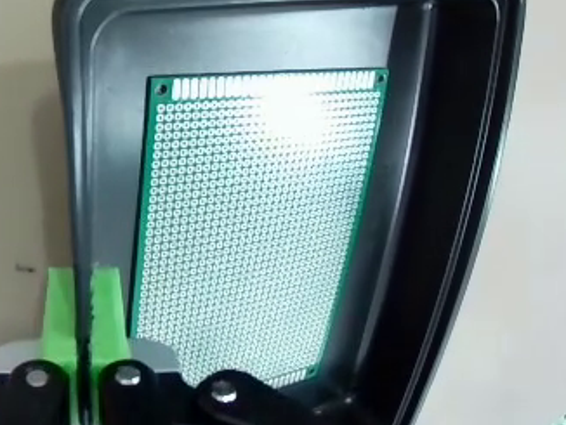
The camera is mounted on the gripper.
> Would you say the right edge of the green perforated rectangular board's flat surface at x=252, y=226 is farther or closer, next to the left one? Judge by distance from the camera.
Farther.
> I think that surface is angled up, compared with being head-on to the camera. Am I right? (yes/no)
No.
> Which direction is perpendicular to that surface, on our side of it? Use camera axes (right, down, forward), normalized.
x=0.53, y=0.44, z=-0.72
